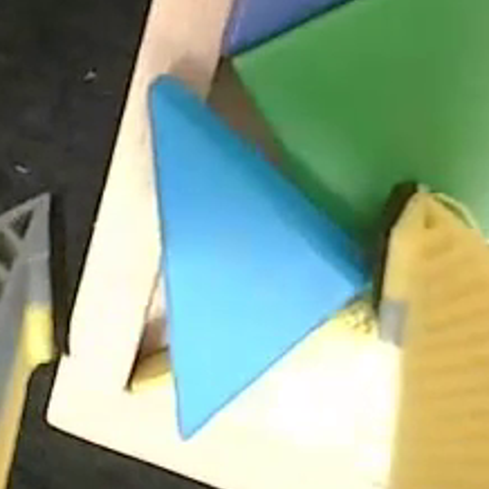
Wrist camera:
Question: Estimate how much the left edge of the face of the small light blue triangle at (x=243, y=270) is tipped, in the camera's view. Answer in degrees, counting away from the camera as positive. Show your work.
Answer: Normal (right, down, forward): (-0.12, 0.42, -0.90)
Result: 8

